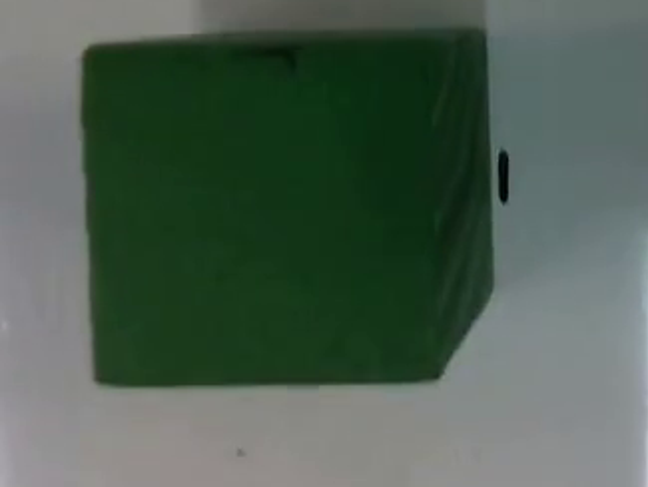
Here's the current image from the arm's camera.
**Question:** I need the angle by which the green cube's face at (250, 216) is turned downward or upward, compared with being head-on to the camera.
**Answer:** 11° downward

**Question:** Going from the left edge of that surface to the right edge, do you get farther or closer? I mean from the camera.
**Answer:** Closer

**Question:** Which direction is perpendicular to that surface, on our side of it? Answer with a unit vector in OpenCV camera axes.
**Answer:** x=-0.34, y=0.19, z=-0.92

